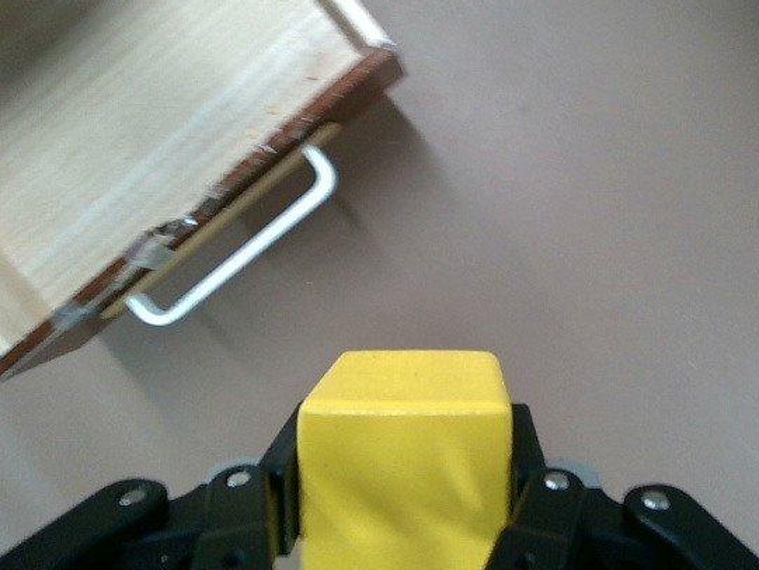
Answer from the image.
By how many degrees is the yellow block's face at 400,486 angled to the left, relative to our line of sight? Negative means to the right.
5
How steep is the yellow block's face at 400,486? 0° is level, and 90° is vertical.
5 deg
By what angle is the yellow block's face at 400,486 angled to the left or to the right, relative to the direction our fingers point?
0 deg
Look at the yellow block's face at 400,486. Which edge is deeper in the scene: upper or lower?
The lower edge
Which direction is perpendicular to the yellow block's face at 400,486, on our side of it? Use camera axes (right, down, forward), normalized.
x=-0.13, y=0.17, z=-0.98
